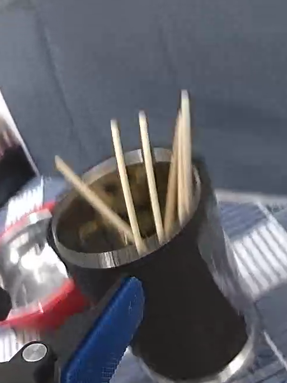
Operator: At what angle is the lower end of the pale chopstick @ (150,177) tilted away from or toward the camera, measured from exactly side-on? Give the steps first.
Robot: Ends: lower (162,243); upper (141,111)
Axis, upper to lower (right, down, forward): x=0.16, y=0.99, z=-0.02
Result: 3° toward.
